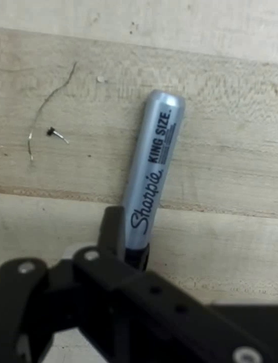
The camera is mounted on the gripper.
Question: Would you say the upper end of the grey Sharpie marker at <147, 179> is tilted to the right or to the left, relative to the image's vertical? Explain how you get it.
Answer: Ends: upper <167, 92>; lower <128, 266>
Result: to the right

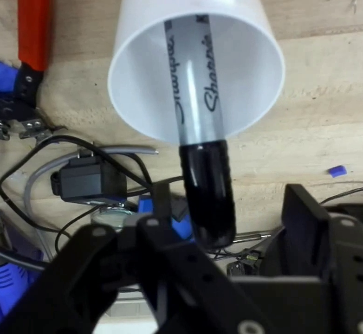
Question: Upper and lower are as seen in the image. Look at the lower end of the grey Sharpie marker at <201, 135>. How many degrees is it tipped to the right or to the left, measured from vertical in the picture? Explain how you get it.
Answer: Ends: lower <217, 248>; upper <184, 16>
Result: 8° to the right

